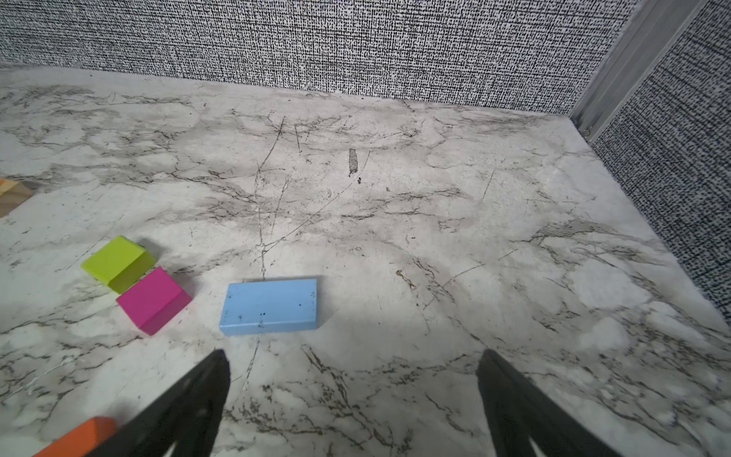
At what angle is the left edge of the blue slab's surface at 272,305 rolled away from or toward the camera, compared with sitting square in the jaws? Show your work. Normal (right, down, forward): x=0.06, y=-0.63, z=-0.78
Line between the fingertips: x=1.00, y=0.00, z=0.05
Result: toward by 1°
